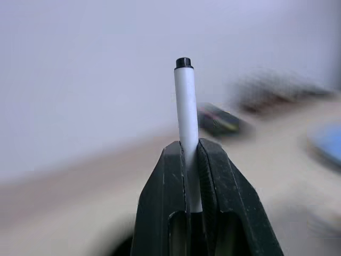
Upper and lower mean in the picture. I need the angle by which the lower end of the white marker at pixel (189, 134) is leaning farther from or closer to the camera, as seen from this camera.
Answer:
closer to the camera by 6°
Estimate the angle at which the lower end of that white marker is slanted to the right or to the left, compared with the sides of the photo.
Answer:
to the right by 5°
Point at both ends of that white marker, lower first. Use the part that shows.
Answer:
(196, 212) and (182, 57)
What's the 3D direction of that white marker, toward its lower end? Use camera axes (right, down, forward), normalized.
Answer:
[0.08, 0.99, -0.12]
